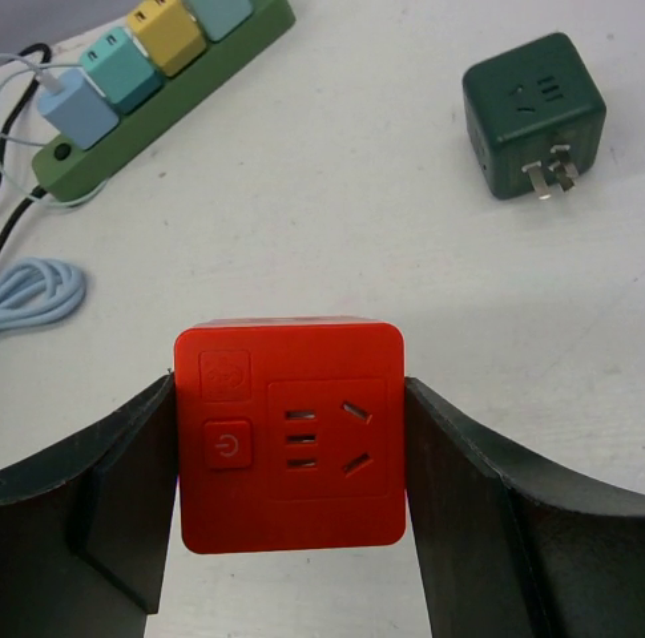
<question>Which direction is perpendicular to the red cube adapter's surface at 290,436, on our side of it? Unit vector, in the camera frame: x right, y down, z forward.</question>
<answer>[0.09, -0.01, -1.00]</answer>
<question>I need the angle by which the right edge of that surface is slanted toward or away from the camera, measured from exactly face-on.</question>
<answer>Away from the camera by 1 deg</answer>
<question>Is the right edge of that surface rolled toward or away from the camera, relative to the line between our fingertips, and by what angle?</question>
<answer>Away from the camera by 2 deg</answer>
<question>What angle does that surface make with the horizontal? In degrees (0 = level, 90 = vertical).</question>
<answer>31 deg</answer>
